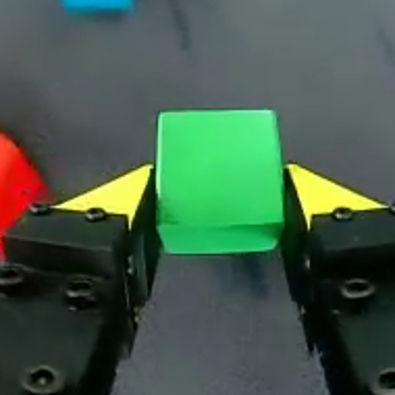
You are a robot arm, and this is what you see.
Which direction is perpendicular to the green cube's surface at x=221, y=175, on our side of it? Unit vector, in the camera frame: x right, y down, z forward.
x=-0.04, y=-0.35, z=-0.94
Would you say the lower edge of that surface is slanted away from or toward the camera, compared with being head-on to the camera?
Toward.
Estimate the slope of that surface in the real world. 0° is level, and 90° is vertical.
4 deg.
